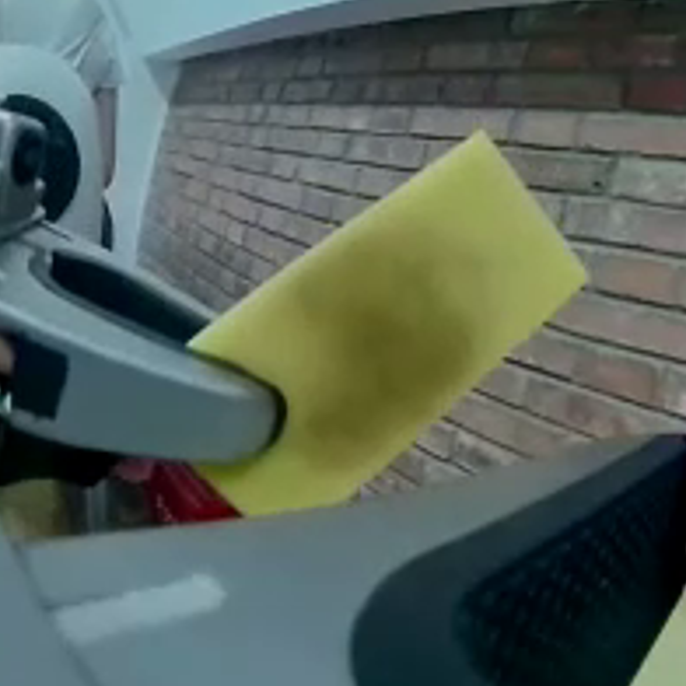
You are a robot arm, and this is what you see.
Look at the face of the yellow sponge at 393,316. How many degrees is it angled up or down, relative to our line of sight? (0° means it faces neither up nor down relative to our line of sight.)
6° down
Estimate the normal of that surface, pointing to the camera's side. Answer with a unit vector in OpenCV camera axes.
[-0.05, 0.15, -0.99]
